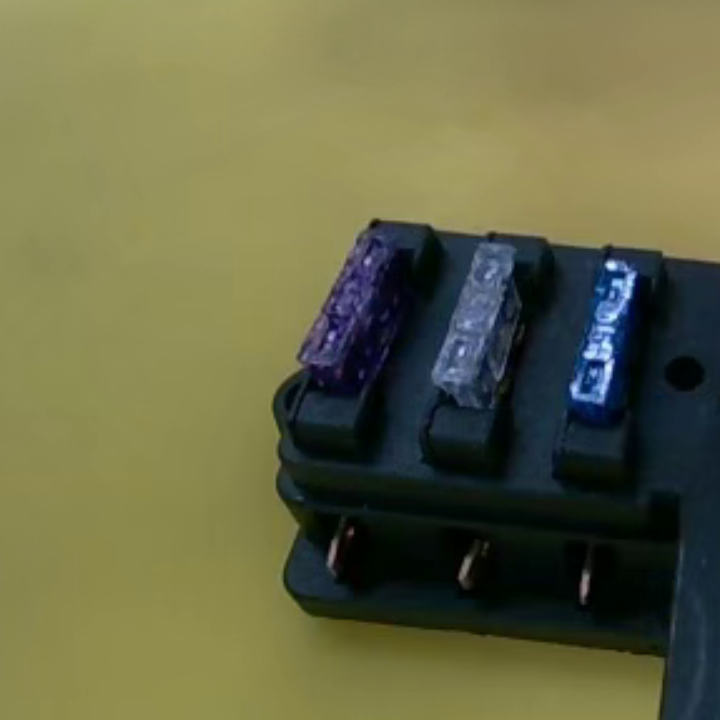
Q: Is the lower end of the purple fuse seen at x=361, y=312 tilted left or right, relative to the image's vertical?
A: left
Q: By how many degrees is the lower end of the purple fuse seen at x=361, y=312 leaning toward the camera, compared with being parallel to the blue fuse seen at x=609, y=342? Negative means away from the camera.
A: 0
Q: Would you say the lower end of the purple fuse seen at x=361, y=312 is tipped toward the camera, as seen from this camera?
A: yes
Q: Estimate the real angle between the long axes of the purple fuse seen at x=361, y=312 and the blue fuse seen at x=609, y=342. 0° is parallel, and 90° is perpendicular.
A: 1 degree
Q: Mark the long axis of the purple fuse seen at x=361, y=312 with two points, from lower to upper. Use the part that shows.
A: x=327, y=391 and x=394, y=236
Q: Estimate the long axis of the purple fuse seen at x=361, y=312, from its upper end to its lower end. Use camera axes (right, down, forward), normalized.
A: x=-0.31, y=0.86, z=-0.41
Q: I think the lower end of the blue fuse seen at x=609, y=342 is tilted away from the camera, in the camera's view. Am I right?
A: no
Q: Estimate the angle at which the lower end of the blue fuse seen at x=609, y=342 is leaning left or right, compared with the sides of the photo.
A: left by 12 degrees
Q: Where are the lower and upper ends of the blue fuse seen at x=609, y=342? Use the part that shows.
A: x=591, y=424 and x=626, y=262
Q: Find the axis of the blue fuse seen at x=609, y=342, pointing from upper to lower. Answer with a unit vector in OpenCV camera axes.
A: x=-0.30, y=0.86, z=-0.41
